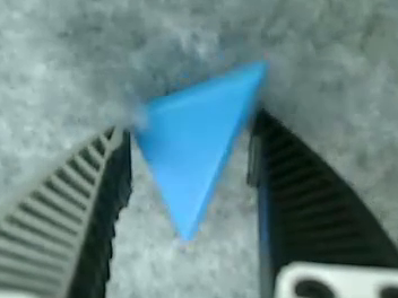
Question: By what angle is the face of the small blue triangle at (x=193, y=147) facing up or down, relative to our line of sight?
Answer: Down by 18 degrees.

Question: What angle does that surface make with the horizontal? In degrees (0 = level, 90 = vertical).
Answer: 20 degrees.

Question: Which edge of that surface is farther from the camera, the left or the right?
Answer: The left edge.

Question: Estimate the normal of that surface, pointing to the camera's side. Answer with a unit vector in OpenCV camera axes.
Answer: x=-0.26, y=0.30, z=-0.92

